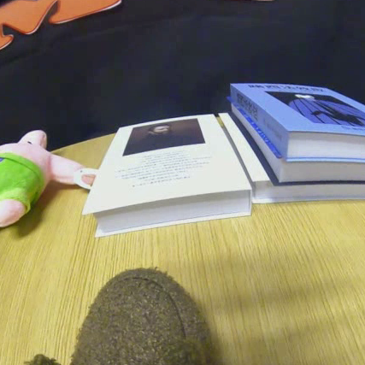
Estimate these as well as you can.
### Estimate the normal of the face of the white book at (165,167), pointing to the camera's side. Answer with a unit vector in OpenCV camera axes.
x=-0.15, y=-0.82, z=-0.55

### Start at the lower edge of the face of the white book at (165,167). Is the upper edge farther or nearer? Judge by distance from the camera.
farther

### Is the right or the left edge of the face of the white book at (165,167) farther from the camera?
left

